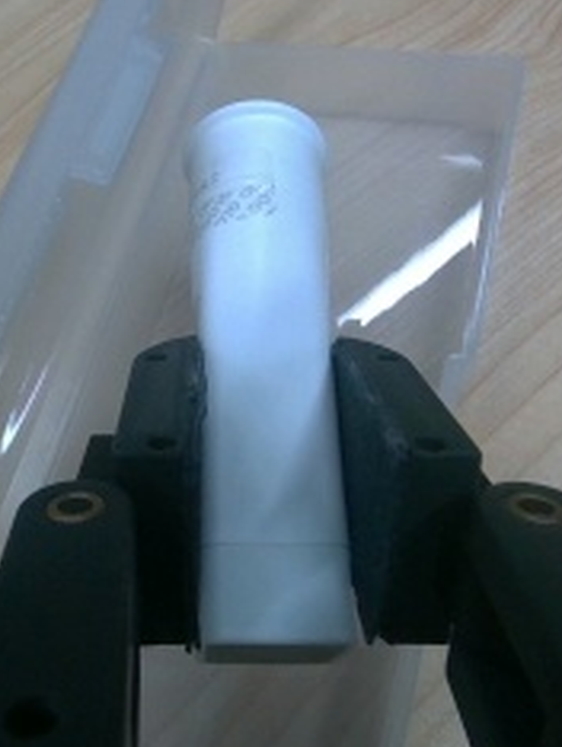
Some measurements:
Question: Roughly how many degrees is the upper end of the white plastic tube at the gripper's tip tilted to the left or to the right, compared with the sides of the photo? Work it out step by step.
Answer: Ends: upper <277, 102>; lower <270, 661>
Result: 1 degree to the right

